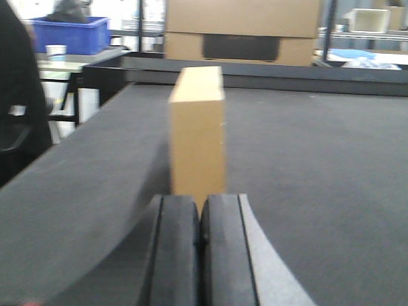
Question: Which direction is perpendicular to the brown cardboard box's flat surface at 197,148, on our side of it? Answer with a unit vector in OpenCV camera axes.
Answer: x=0.09, y=0.43, z=-0.90

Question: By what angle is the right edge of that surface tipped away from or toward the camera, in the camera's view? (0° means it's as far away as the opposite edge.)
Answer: away from the camera by 5 deg

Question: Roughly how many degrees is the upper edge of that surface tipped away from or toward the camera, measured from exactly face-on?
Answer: toward the camera by 25 deg

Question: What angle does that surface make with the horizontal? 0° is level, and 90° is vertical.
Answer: 87 deg

